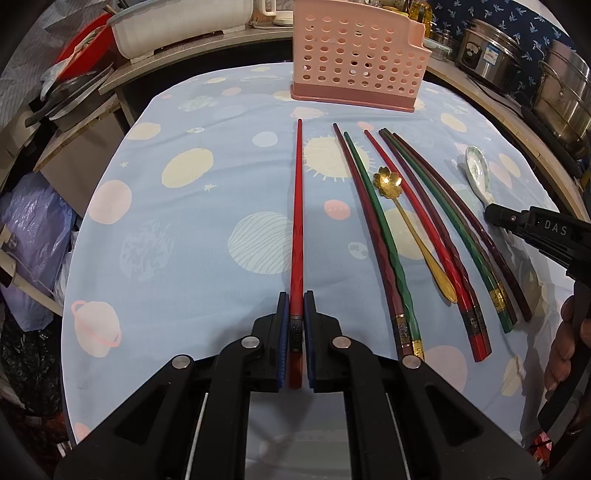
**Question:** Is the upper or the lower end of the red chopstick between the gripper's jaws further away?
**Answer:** Upper

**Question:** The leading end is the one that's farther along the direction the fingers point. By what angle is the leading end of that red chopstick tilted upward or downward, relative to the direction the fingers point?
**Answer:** Up by 41 deg

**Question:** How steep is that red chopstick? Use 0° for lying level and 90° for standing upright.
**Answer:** 3 deg

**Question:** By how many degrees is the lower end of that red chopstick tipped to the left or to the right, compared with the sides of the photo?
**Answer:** Left by 1 deg

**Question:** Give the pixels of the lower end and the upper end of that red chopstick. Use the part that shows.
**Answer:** (294, 388) and (299, 119)

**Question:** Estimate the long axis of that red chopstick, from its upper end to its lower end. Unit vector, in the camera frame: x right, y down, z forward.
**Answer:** (-0.02, 0.83, -0.56)

